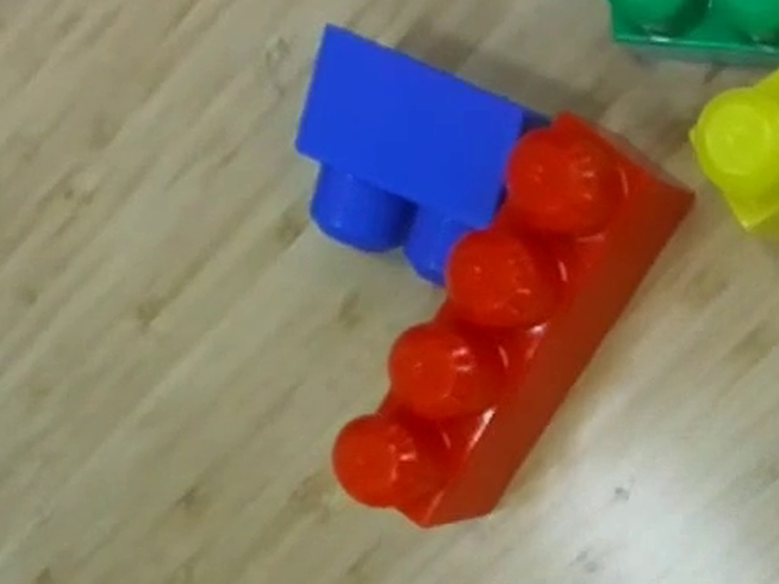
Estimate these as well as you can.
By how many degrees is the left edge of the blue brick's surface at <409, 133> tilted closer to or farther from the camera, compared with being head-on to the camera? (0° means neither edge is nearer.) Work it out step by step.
Normal (right, down, forward): x=-0.54, y=-0.04, z=-0.84
Result: 32 degrees farther

